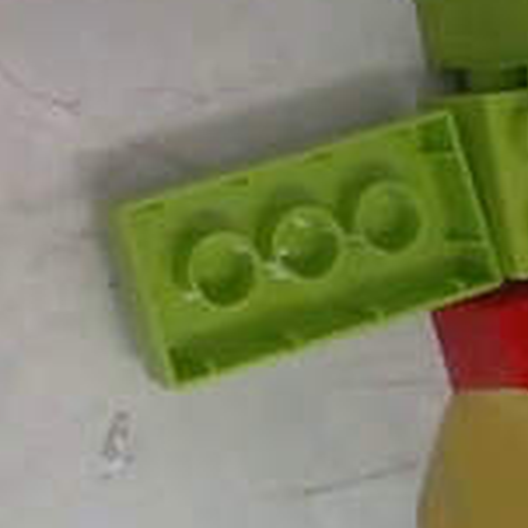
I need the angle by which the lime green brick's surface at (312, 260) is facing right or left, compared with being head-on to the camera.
30° right
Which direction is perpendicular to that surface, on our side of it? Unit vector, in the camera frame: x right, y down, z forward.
x=0.47, y=0.10, z=-0.88
